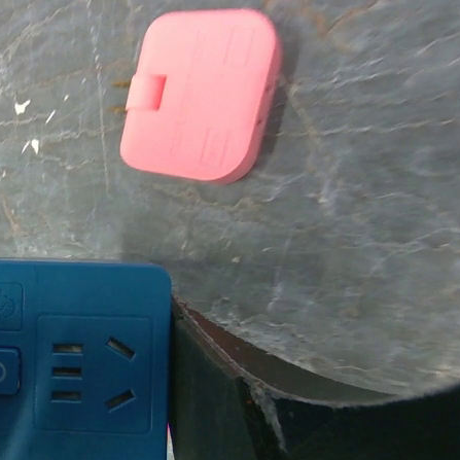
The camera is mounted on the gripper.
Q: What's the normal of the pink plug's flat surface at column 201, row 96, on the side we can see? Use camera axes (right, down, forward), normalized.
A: [-0.29, -0.05, -0.96]
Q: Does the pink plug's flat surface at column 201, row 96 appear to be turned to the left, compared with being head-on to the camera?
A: Yep
